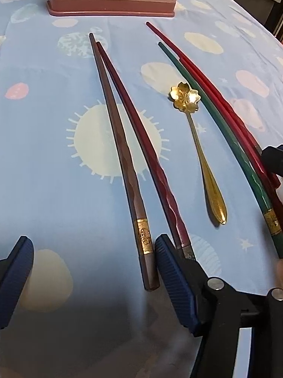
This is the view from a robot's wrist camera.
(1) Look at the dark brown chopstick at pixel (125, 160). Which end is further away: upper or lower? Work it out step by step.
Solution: Ends: upper (89, 33); lower (153, 290)
Axis, lower to upper (right, down, forward): (-0.23, -0.91, 0.35)
Result: upper
